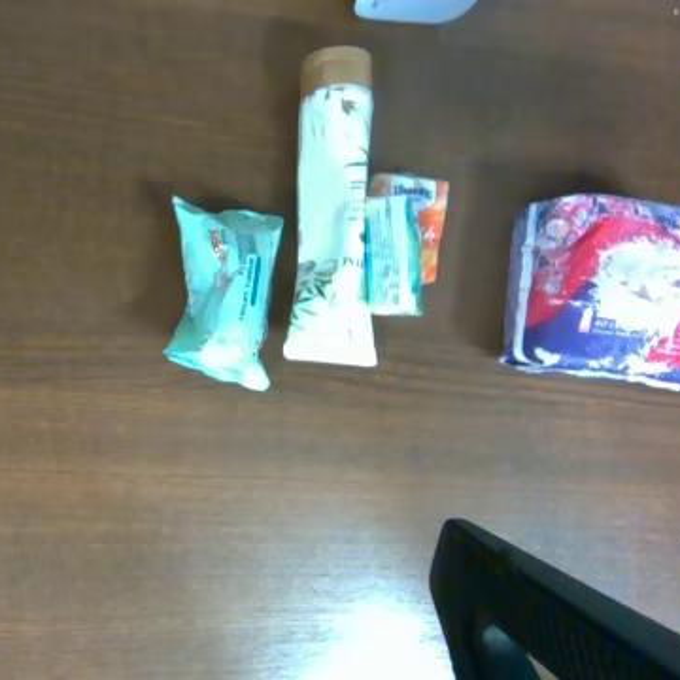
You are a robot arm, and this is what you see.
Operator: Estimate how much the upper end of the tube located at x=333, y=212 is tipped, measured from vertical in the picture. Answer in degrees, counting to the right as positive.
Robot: 2
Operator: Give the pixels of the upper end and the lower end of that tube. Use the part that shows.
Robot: x=339, y=47 and x=326, y=363
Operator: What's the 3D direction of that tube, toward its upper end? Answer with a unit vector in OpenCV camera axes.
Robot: (0.04, -1.00, 0.05)
